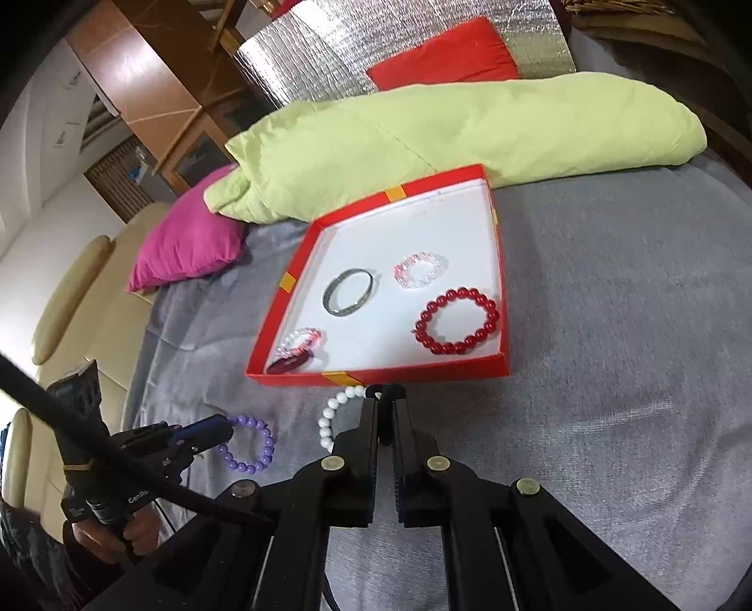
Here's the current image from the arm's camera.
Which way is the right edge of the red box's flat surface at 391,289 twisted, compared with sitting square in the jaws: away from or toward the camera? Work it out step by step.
Normal (right, down, forward): (-0.50, -0.59, -0.64)
Line between the fingertips: (1.00, 0.00, -0.01)
Result: toward

